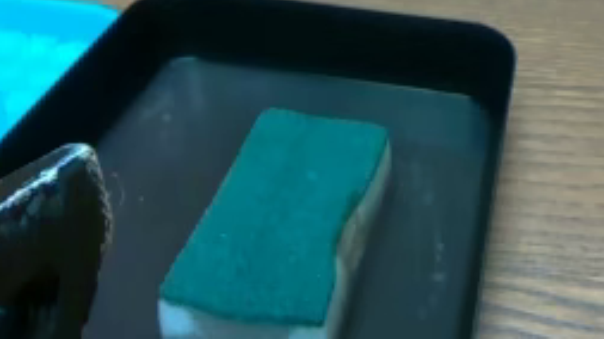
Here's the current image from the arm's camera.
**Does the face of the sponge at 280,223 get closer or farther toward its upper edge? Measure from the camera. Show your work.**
Normal (right, down, forward): x=-0.05, y=-0.71, z=-0.70
Result: Farther

